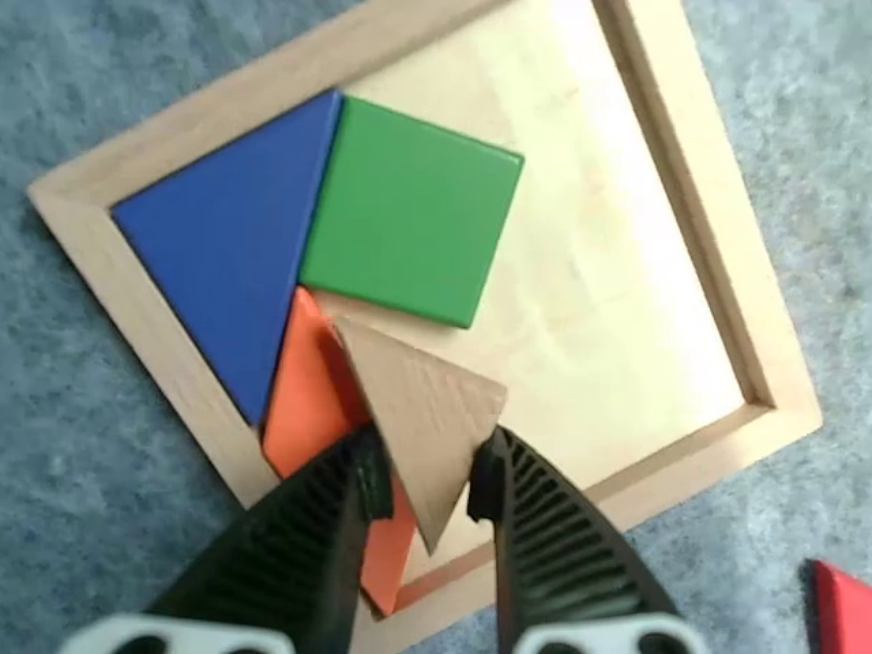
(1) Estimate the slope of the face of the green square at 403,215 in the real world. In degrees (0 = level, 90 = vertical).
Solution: 5°
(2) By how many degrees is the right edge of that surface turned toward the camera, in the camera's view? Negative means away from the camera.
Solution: -2
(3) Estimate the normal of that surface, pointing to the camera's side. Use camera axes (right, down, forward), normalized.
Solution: (0.09, 0.21, -0.97)
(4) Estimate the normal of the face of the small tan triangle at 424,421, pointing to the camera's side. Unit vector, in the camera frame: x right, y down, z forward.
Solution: (0.16, 0.09, -0.98)
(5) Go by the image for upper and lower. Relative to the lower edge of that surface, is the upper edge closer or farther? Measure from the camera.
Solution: closer
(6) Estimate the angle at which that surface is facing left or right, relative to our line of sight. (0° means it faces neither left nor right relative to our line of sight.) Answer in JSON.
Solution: {"direction": "right", "degrees": 8}
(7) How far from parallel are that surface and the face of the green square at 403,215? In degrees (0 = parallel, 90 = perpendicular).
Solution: 8°
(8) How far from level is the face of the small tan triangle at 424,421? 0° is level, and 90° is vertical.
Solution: 7°
